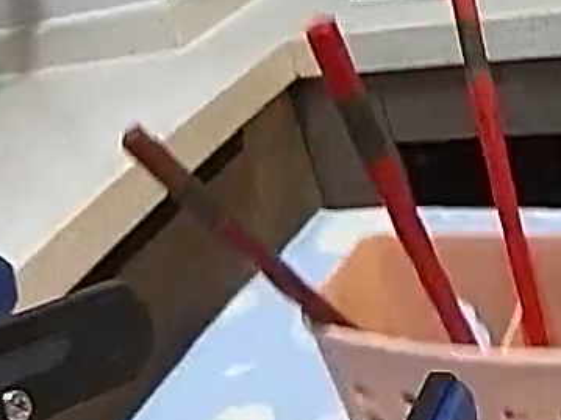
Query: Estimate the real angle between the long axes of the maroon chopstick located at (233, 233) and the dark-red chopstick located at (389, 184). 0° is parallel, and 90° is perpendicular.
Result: 17°
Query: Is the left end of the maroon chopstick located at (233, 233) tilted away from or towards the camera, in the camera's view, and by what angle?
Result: towards the camera by 26°
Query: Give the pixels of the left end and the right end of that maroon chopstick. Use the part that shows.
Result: (125, 130) and (345, 331)
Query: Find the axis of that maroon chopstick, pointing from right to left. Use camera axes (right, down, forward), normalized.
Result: (-0.65, -0.61, -0.45)
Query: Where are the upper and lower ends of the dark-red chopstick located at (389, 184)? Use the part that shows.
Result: (317, 18) and (468, 347)
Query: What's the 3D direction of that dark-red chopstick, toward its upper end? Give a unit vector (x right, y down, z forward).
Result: (-0.43, -0.80, -0.41)
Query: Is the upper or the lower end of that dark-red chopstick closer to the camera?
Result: the upper end
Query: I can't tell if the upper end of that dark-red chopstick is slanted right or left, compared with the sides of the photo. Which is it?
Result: left
